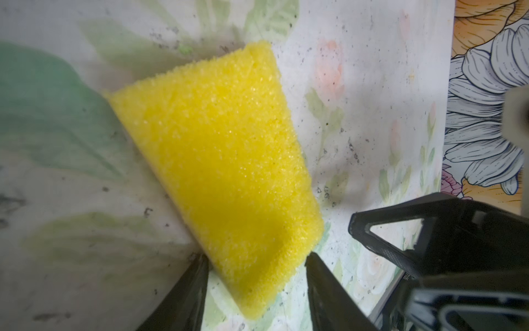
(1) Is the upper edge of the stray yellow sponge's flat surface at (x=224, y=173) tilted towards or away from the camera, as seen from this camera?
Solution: Towards
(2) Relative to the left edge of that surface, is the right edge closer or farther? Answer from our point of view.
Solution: Farther
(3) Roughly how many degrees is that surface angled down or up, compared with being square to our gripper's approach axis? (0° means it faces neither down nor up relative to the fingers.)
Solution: Up by 19 degrees
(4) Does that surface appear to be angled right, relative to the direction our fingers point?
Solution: Yes
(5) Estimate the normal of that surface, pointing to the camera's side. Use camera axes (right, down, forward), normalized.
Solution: [0.47, 0.15, -0.87]
